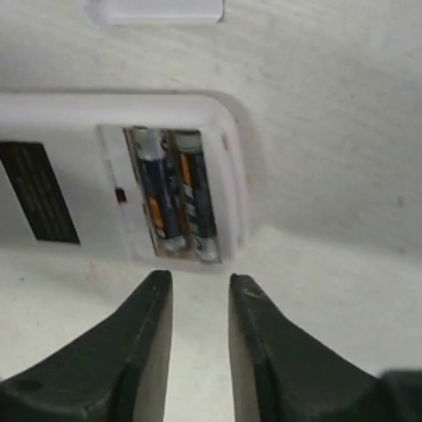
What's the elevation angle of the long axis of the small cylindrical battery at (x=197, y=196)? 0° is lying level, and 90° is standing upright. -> 1 degree.
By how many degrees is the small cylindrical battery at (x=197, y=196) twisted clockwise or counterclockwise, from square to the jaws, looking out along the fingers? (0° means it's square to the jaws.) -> CCW by 8 degrees.
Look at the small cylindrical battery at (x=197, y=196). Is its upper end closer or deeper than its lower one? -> Closer.
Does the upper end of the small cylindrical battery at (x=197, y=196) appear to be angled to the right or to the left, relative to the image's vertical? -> Left.
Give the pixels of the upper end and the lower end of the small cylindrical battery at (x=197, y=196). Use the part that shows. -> (x=186, y=130) and (x=208, y=262)
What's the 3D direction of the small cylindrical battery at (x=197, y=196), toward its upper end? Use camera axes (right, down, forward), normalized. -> x=-0.12, y=-0.79, z=-0.60
